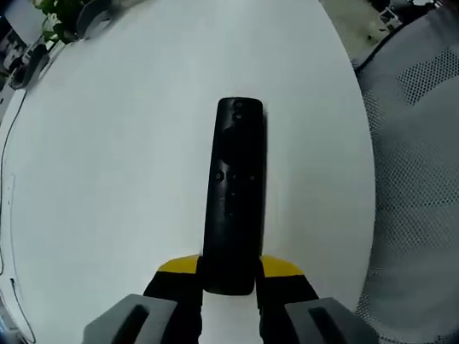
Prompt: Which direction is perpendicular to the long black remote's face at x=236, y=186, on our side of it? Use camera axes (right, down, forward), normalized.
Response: x=0.00, y=-0.19, z=-0.98

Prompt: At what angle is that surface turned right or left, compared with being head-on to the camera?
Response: 2° right.

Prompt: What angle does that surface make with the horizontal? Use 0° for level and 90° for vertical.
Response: 3°.

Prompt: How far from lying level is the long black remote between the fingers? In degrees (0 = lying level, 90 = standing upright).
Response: 1°.

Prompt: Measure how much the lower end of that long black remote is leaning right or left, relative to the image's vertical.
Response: 4° left.

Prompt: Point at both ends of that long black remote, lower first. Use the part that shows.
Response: x=226, y=295 and x=242, y=97

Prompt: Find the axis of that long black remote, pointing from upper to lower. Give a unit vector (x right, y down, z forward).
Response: x=-0.08, y=0.98, z=-0.20

